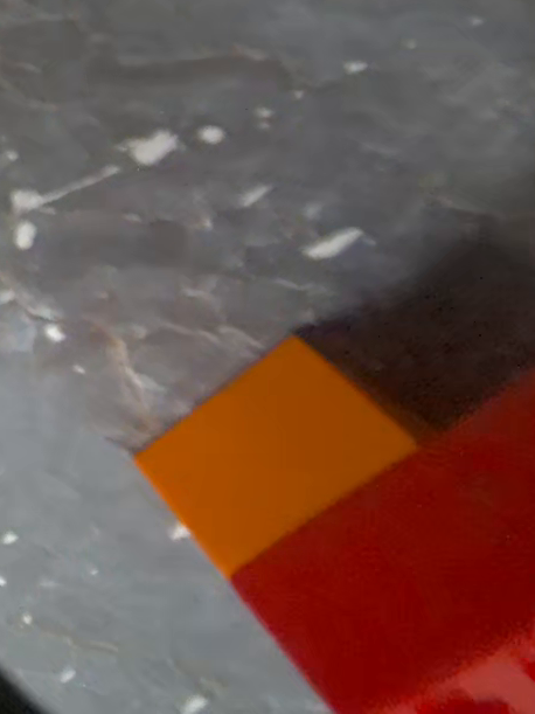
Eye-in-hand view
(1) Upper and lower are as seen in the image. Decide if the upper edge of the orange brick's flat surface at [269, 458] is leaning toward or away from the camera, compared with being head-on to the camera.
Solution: Away.
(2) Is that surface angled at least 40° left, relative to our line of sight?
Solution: Nope.
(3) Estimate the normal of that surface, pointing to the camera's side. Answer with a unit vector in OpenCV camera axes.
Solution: (-0.41, -0.29, -0.86)
